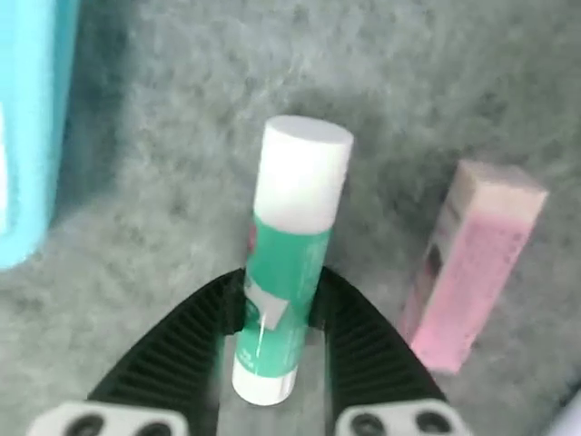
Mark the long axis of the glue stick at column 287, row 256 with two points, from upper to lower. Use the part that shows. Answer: column 313, row 119 and column 259, row 405
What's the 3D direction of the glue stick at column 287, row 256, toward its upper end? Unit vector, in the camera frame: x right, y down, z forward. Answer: (0.16, -0.85, -0.50)
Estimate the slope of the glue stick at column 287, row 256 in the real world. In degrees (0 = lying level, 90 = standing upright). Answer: 3 deg
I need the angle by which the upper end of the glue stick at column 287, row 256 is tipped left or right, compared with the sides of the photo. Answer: Right by 11 deg
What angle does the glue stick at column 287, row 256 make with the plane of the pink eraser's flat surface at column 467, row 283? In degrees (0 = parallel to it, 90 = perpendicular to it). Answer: 2 deg
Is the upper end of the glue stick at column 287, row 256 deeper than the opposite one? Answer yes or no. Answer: No
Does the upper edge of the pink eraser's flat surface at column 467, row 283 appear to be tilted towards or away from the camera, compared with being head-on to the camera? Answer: Towards the camera
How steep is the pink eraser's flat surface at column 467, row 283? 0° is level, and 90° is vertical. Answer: 3 deg
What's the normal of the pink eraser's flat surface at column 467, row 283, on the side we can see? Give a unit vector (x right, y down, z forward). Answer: (-0.12, 0.46, -0.88)
